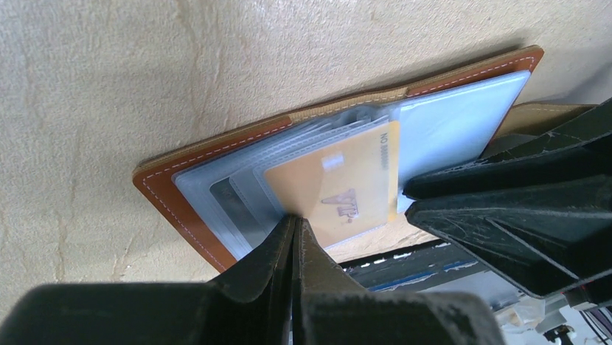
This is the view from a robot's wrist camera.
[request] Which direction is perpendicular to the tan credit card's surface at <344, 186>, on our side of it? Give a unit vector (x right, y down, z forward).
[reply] x=0.30, y=0.73, z=-0.61
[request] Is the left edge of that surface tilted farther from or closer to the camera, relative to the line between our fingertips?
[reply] Closer
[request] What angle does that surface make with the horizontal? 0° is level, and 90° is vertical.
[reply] 1 deg
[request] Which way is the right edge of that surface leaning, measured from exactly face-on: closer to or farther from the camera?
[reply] Farther
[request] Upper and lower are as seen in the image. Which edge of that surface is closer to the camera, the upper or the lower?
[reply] Upper
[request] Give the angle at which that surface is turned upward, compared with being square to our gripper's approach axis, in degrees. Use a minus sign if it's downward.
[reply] -2
